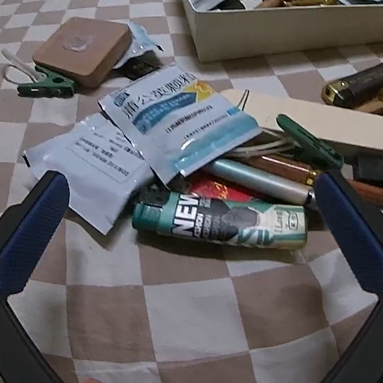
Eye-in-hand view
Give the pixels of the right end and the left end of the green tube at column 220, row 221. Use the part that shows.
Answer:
column 307, row 230 and column 134, row 205
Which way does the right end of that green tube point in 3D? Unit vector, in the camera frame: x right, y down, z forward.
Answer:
(0.98, 0.17, -0.08)
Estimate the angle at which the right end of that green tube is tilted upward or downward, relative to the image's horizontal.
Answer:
Down by 8°
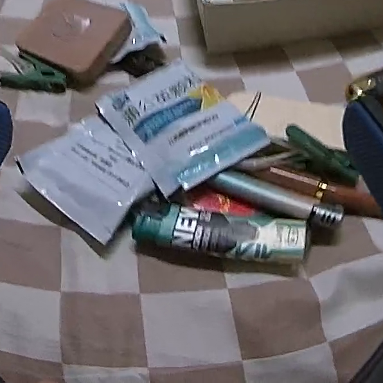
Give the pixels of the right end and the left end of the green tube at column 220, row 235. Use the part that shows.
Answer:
column 306, row 247 and column 135, row 216
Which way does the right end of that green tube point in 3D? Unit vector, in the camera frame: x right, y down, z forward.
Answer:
(0.97, 0.22, -0.11)
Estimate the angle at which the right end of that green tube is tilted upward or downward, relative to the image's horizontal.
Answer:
Down by 10°
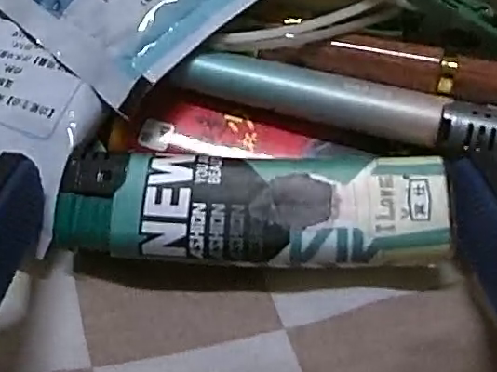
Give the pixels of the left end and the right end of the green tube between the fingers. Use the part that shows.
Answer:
column 55, row 199 and column 451, row 211
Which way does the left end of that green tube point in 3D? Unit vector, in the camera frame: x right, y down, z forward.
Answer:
(-1.00, -0.03, 0.07)
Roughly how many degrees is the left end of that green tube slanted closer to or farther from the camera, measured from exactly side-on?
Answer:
Farther by 4°
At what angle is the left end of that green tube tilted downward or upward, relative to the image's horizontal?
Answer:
Up by 2°
